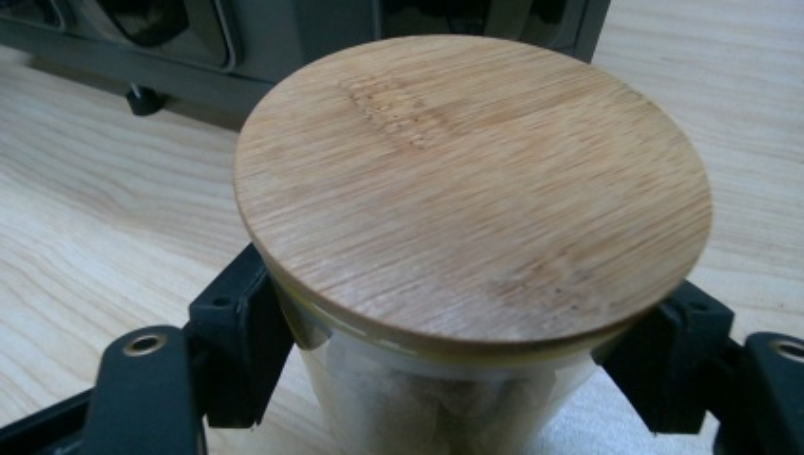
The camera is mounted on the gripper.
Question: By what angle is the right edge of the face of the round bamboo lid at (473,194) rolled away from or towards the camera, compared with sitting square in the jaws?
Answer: 0 degrees

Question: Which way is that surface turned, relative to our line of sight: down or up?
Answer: up

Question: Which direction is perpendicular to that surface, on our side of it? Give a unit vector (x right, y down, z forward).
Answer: [0.02, -0.63, -0.78]

